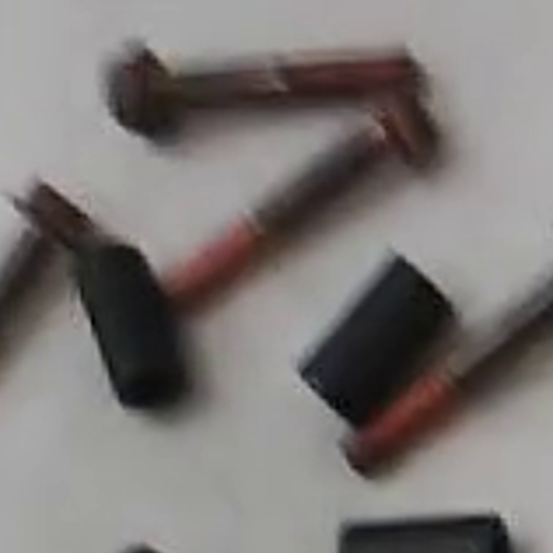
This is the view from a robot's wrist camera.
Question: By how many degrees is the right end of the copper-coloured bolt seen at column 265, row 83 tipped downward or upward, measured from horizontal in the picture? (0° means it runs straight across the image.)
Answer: 6° upward.

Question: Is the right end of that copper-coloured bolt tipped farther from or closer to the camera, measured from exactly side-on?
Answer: Closer to the camera.

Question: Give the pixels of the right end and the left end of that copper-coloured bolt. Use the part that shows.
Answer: column 421, row 66 and column 107, row 99

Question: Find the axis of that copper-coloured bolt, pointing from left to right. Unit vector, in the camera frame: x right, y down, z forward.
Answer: (0.89, -0.07, -0.45)

